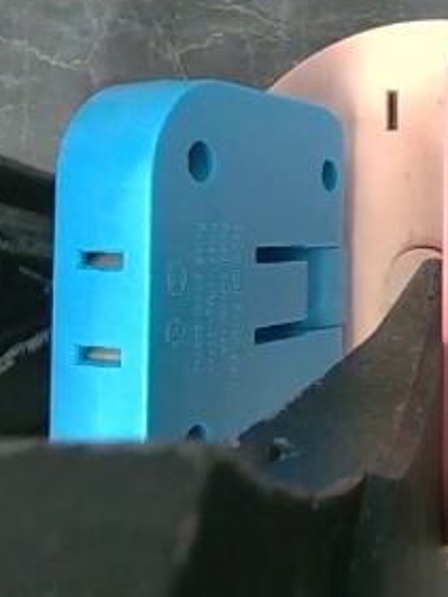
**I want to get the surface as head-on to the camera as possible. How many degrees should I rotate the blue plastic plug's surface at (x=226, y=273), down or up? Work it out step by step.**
Normal (right, down, forward): [0.81, 0.03, -0.59]
Result: Turn it 2 deg up.

